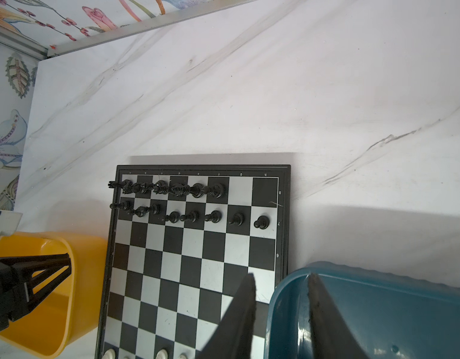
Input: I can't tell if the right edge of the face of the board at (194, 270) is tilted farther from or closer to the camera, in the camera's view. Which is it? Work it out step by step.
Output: Normal (right, down, forward): x=-0.54, y=-0.08, z=-0.84
Result: closer
